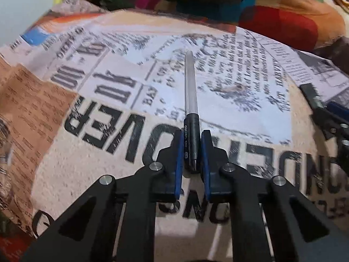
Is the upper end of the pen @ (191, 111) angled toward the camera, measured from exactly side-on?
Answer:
No
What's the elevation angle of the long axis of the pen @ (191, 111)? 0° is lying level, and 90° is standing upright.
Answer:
6°
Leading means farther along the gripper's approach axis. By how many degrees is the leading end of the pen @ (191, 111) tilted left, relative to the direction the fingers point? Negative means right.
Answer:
2
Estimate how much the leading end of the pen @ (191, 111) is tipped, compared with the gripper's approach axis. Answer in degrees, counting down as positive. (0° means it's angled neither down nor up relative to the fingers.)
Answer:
-33
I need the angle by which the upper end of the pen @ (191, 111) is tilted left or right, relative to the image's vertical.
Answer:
2° left
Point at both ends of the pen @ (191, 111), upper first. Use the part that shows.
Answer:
(189, 50) and (192, 173)
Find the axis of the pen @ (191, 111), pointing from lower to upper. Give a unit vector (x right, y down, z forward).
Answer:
[0.04, -0.88, 0.48]
